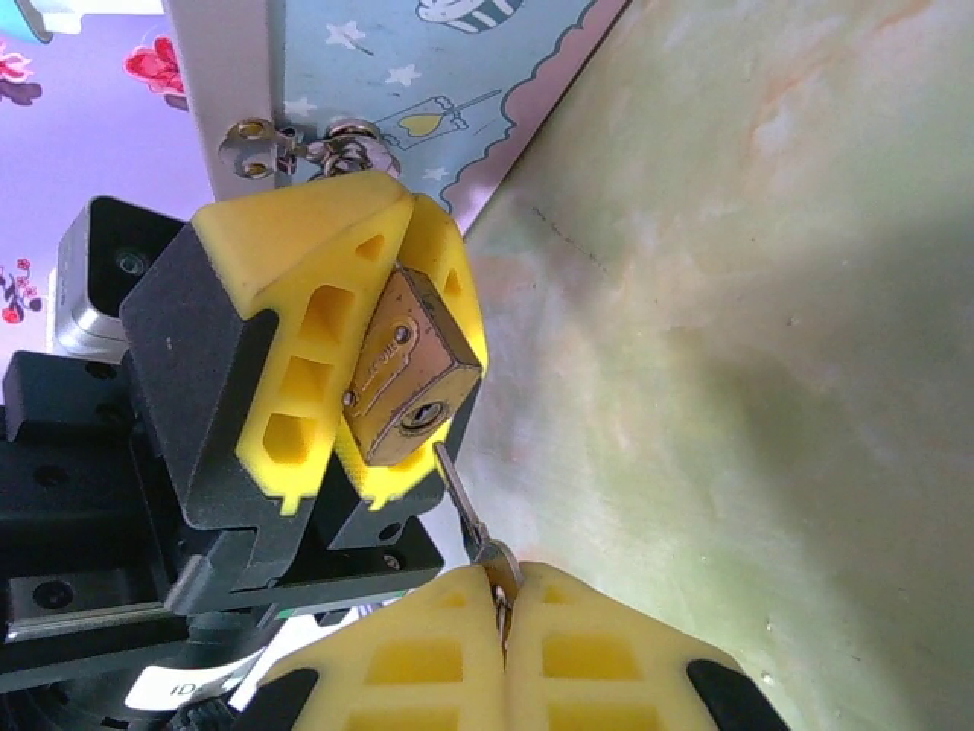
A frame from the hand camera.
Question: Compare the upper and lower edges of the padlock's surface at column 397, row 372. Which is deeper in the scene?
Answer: The upper edge

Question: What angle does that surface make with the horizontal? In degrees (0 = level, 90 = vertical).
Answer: 37 degrees

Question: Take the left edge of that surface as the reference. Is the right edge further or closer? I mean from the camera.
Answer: Closer

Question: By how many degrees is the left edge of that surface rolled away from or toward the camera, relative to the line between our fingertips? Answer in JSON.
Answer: {"direction": "away", "degrees": 34}

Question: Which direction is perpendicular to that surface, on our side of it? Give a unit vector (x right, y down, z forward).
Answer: [-0.57, -0.12, -0.81]

